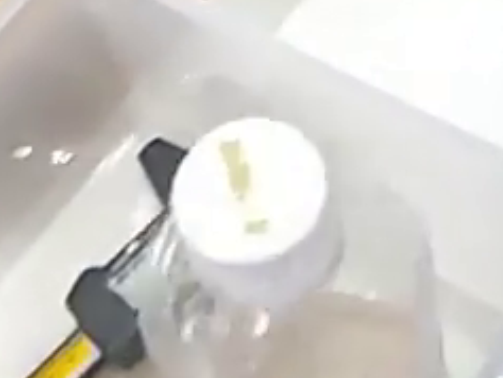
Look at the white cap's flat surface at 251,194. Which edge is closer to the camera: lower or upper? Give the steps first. Normal (right, down, forward): x=-0.11, y=-0.32, z=-0.94
Result: Lower.
